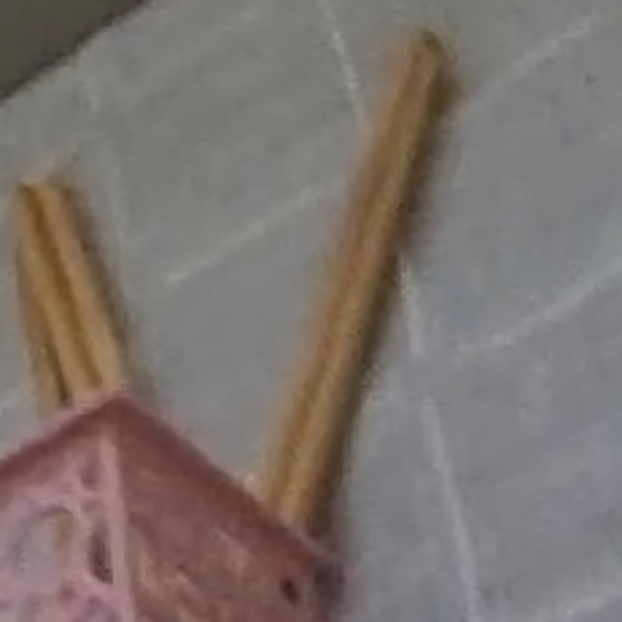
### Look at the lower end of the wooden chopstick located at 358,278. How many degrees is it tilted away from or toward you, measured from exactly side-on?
Toward me by 30°.

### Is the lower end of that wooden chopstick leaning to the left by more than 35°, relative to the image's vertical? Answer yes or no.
No.

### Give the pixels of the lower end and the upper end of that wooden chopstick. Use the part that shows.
285,524 and 431,33

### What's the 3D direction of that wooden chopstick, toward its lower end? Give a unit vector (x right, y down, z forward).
x=-0.26, y=0.84, z=-0.48

